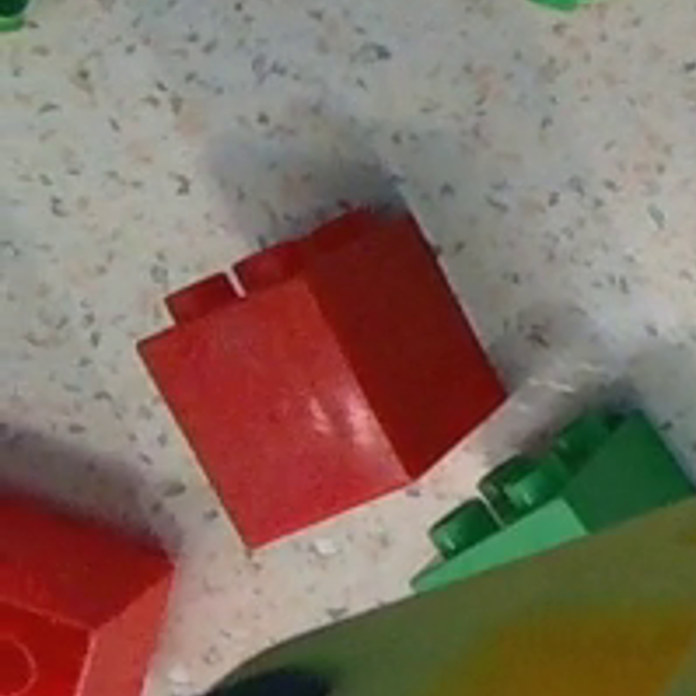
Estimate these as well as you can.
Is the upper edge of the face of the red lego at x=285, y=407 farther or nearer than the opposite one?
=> Nearer.
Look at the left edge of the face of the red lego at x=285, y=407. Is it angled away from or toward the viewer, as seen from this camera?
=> Away from the viewer.
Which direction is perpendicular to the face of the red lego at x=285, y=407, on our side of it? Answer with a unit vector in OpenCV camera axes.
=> [-0.49, 0.34, -0.80]
